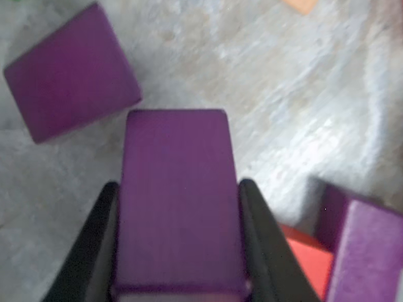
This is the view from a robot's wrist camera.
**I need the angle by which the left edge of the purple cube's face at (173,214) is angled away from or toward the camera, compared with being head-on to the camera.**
toward the camera by 2 degrees

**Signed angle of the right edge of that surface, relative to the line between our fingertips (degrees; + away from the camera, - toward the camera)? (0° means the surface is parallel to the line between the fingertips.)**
3

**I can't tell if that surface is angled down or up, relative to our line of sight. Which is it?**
up

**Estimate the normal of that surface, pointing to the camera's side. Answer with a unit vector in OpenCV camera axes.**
(0.09, -0.42, -0.90)

